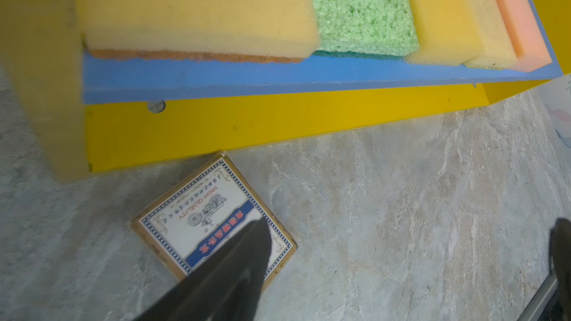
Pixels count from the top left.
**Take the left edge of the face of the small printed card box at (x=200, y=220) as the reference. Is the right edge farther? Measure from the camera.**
yep

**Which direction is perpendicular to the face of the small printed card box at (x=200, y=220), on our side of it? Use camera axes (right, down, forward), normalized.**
x=0.40, y=-0.19, z=-0.90

